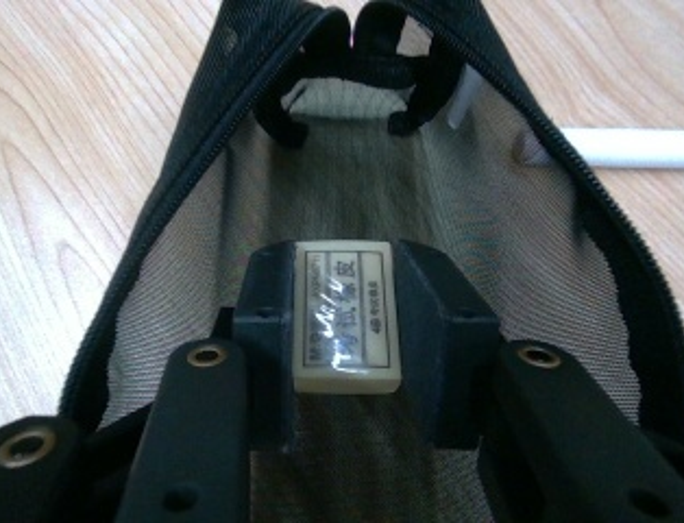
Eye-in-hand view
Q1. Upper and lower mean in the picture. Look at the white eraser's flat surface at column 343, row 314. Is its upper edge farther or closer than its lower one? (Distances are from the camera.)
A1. farther

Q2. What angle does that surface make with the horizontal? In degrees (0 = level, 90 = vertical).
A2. 17°

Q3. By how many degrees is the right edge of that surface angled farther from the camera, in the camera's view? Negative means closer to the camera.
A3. 8

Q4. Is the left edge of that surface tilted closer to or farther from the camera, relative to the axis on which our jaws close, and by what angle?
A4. closer by 2°

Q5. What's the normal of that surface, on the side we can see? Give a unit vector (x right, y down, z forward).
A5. (0.12, -0.54, -0.84)

